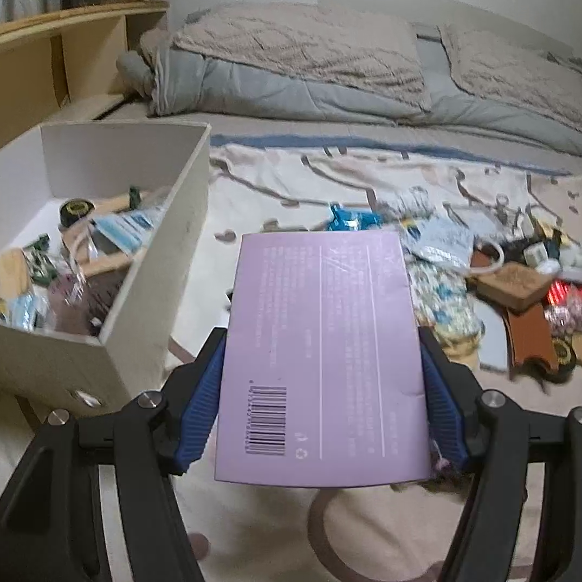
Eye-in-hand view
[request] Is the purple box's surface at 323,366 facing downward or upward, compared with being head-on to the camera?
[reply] upward
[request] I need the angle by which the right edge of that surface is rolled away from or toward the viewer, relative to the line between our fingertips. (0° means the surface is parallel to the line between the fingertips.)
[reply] toward the viewer by 3 degrees
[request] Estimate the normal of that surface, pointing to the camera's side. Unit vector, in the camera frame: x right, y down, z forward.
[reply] x=-0.10, y=-0.52, z=-0.85
